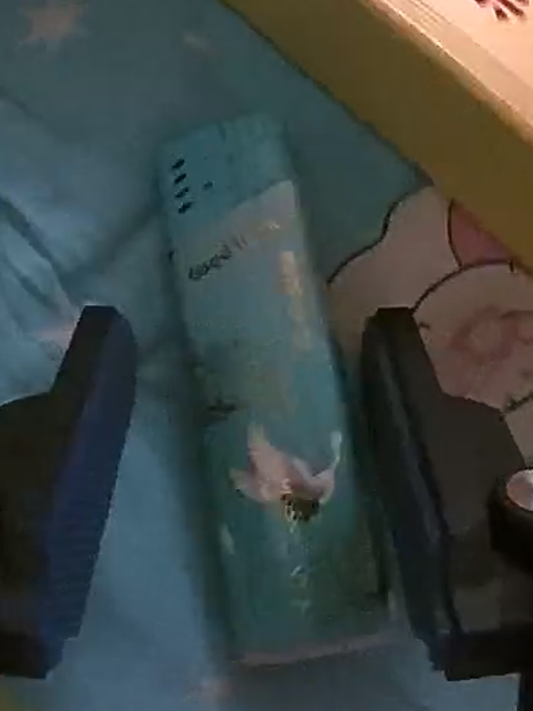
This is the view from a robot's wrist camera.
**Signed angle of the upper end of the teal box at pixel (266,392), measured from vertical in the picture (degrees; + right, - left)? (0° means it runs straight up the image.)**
-11

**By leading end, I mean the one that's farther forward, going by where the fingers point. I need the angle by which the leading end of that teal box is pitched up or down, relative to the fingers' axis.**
up by 43 degrees

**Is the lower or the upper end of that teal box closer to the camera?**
lower

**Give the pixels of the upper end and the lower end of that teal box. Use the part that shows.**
(217,123) and (318,658)

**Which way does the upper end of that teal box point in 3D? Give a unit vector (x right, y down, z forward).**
(-0.18, -0.95, 0.27)

